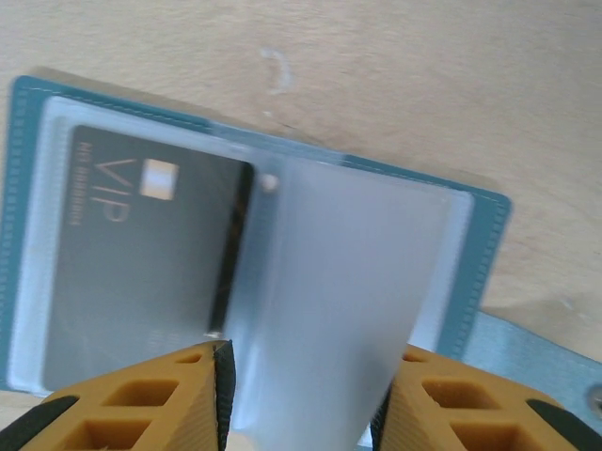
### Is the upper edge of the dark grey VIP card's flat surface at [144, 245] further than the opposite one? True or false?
false

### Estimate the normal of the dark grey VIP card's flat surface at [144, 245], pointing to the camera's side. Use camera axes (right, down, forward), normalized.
(0.03, 0.20, -0.98)

